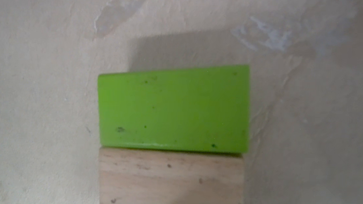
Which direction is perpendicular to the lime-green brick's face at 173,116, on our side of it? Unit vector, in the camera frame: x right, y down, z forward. x=-0.19, y=0.03, z=-0.98
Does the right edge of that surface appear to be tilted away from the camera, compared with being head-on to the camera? no
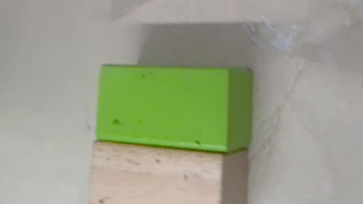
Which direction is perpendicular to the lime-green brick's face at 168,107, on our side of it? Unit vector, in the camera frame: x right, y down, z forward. x=-0.45, y=0.00, z=-0.89
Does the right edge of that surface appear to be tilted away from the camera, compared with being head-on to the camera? no
